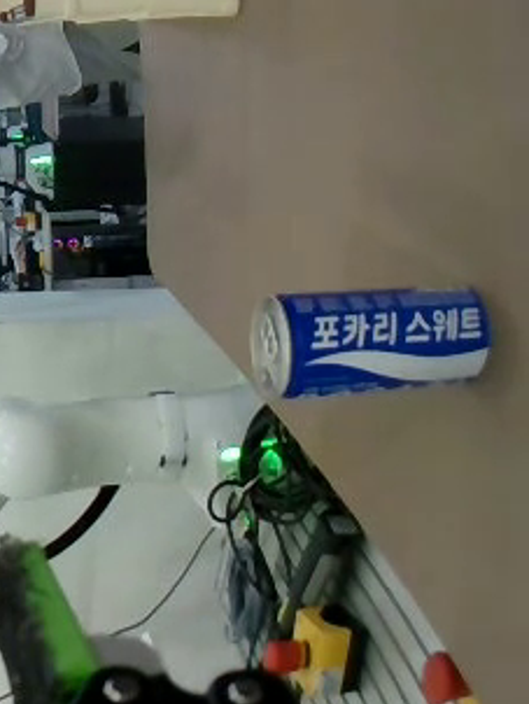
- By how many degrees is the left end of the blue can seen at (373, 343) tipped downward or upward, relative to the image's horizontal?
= Down by 4°.
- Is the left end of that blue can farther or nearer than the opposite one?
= Nearer.
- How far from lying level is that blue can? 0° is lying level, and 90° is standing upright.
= 88°.
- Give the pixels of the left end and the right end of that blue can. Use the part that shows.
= (253, 350) and (490, 335)
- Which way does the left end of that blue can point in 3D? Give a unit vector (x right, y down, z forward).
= (-0.94, 0.05, -0.35)
